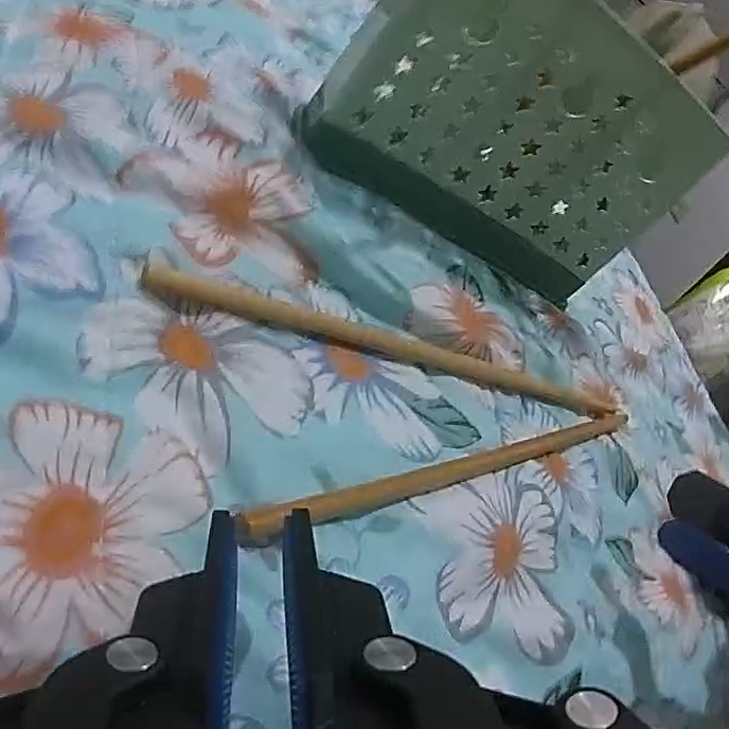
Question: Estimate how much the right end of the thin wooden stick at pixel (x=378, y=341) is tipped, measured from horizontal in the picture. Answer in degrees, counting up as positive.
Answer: -16

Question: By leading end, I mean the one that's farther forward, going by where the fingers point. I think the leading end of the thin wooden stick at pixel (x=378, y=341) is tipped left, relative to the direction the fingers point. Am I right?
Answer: nope

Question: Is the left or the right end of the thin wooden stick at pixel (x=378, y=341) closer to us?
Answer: left

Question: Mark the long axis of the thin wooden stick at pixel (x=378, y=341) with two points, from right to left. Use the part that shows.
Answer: (x=613, y=412) and (x=140, y=275)

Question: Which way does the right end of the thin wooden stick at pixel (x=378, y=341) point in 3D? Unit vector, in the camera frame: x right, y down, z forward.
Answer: [0.79, 0.20, 0.58]

